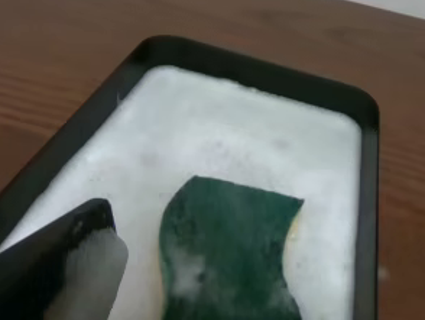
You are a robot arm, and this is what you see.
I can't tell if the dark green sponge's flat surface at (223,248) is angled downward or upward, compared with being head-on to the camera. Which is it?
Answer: up
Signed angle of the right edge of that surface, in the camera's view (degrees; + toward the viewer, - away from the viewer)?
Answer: -8
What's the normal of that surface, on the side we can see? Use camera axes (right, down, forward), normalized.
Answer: [0.11, -0.69, -0.72]
